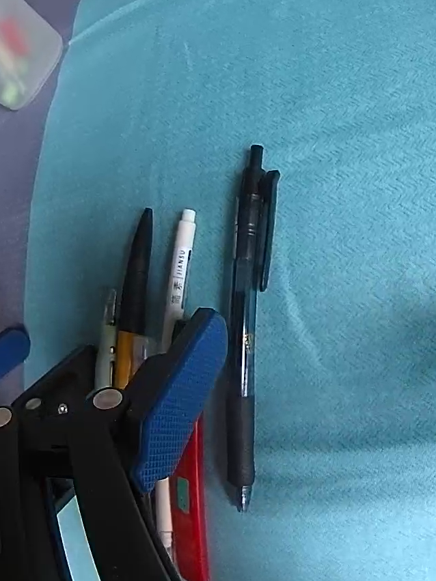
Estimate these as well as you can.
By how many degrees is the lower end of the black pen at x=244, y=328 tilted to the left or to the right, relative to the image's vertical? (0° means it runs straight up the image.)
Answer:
Left by 4°
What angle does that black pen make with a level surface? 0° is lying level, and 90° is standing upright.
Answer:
1°
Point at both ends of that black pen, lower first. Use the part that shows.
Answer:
x=239, y=510 and x=265, y=145
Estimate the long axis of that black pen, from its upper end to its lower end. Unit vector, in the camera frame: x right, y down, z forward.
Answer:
(-0.11, 0.99, -0.07)
